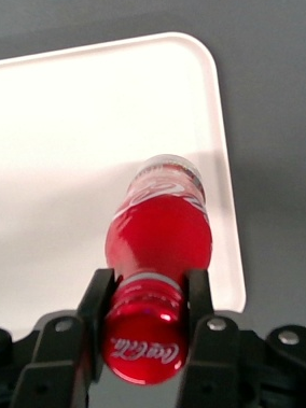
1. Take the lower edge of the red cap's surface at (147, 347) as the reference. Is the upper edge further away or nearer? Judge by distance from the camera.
nearer
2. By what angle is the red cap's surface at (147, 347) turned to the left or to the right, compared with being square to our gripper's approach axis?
right by 4 degrees
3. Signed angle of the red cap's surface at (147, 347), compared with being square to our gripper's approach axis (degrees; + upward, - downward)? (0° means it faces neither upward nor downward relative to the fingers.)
7
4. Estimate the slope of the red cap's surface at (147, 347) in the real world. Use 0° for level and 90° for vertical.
12 degrees
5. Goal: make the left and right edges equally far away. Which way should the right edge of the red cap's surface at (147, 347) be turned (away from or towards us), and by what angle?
0 degrees
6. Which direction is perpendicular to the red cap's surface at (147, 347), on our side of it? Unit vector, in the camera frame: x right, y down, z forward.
x=0.01, y=0.13, z=-0.99
